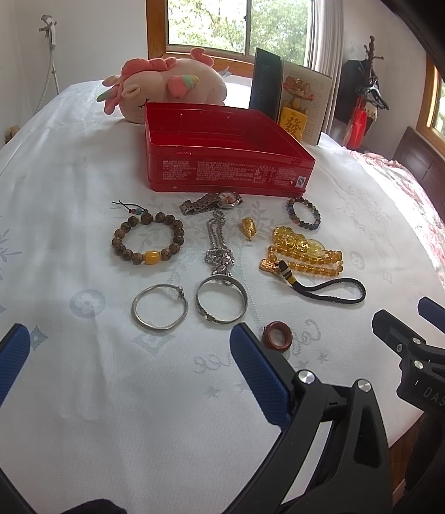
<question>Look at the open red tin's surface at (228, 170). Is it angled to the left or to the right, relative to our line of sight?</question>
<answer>Right.</answer>
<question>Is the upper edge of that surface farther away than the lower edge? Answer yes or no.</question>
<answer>No.</answer>
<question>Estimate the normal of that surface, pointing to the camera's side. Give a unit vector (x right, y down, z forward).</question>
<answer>x=0.21, y=0.76, z=-0.62</answer>
